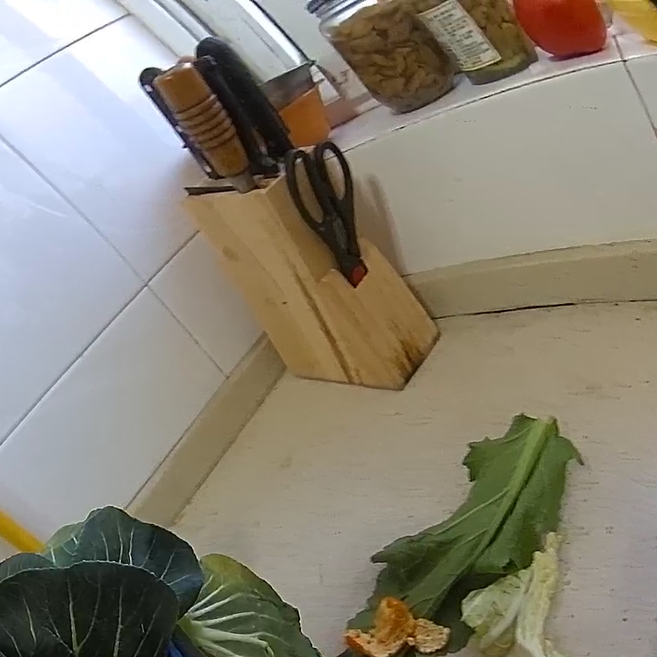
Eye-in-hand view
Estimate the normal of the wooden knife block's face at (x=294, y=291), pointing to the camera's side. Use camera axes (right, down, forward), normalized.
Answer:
[-0.57, 0.65, -0.50]
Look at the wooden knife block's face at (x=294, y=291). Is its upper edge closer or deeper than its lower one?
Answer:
Closer
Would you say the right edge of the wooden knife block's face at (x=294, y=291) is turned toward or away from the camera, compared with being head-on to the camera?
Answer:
Toward the camera
